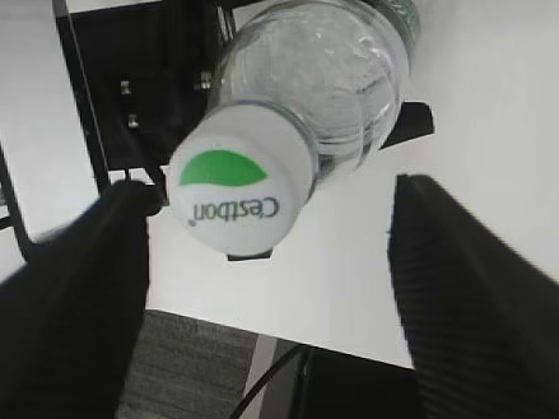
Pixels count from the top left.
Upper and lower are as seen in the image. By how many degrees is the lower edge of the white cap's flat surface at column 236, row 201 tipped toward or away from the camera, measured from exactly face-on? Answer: 30 deg away from the camera
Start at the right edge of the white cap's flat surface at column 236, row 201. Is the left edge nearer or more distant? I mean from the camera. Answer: More distant
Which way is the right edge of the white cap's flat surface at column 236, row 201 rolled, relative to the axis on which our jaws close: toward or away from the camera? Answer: Toward the camera
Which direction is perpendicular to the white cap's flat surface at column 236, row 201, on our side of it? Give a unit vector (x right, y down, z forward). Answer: x=-0.27, y=0.49, z=-0.83
